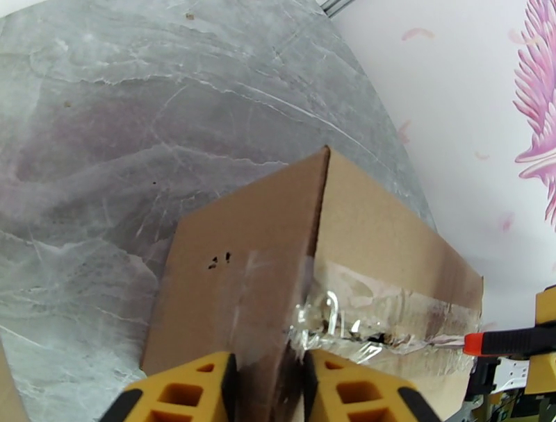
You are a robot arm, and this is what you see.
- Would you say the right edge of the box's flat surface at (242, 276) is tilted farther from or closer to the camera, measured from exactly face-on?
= Closer.
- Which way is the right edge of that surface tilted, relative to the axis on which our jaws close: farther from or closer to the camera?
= Closer.
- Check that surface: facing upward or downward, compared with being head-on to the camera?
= Up.
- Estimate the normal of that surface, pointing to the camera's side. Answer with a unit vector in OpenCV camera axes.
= [-0.77, -0.38, -0.51]
